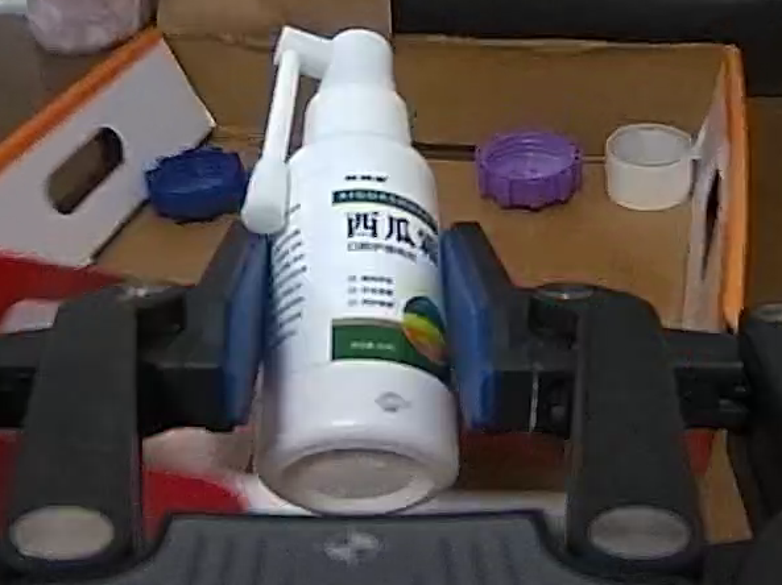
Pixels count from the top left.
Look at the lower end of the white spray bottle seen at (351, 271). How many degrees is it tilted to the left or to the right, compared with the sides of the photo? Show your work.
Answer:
Ends: lower (367, 515); upper (336, 25)
Result: 4° right
